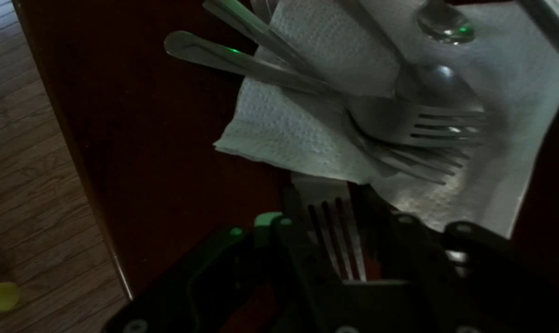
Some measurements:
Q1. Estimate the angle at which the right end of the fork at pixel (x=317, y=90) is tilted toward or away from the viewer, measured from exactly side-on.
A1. 15° toward.

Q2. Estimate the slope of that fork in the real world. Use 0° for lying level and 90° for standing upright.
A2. 3°.

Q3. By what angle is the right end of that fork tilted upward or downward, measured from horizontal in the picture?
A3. 20° down.

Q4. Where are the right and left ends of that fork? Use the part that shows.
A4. (x=477, y=149) and (x=166, y=35)

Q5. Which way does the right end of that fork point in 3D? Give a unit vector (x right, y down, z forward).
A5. [0.89, 0.39, -0.23]

